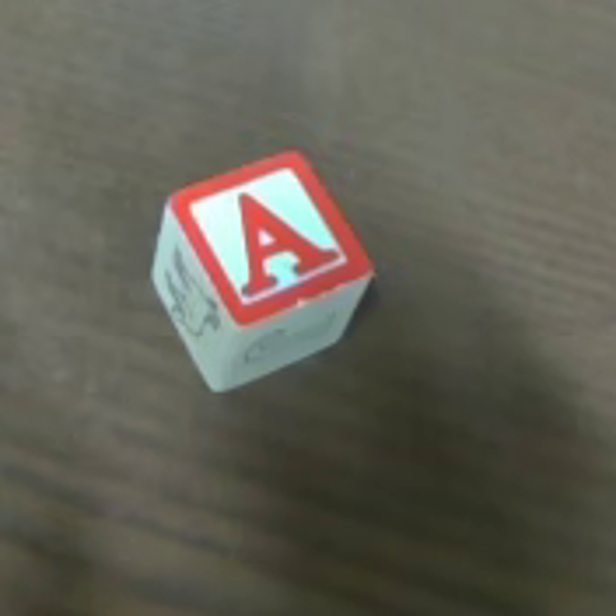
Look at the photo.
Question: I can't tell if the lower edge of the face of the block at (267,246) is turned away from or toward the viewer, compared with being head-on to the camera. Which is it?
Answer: toward

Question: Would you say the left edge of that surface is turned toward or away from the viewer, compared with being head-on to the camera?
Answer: toward

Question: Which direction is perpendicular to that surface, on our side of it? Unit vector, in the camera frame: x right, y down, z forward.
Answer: x=0.21, y=-0.46, z=-0.86

